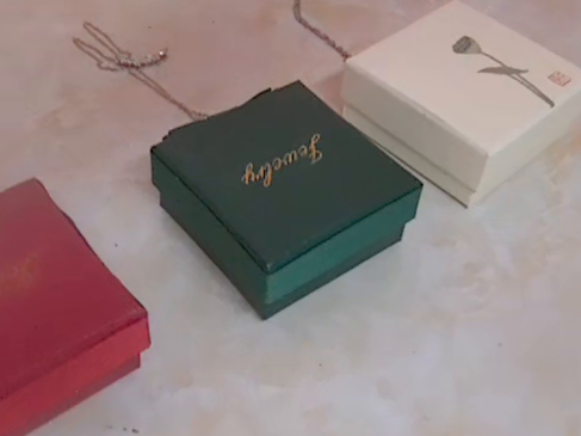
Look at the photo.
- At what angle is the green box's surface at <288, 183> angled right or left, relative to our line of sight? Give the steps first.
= Normal (right, down, forward): (0.07, -0.72, -0.69)
Result: 6° right
